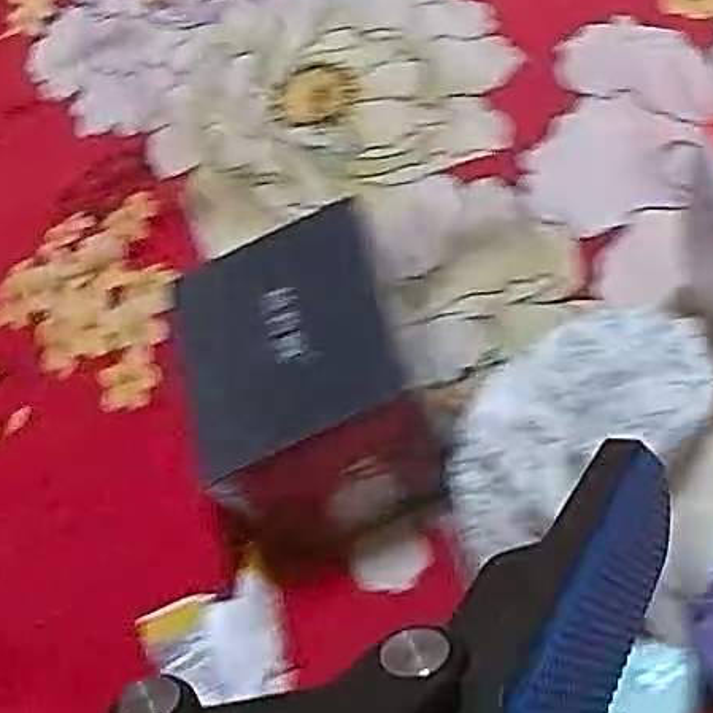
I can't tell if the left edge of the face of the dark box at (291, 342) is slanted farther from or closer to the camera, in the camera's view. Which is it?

Farther from the camera.

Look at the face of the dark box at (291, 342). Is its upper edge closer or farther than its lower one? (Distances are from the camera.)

Farther.

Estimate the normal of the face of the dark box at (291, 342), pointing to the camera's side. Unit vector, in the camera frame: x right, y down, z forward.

(-0.36, -0.43, -0.83)

